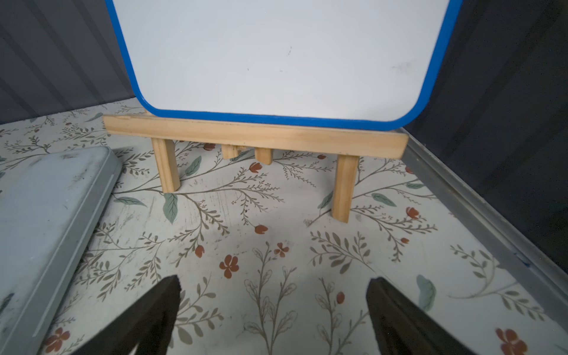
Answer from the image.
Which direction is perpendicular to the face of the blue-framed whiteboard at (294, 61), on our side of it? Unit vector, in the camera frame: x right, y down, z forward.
x=-0.17, y=0.50, z=-0.85

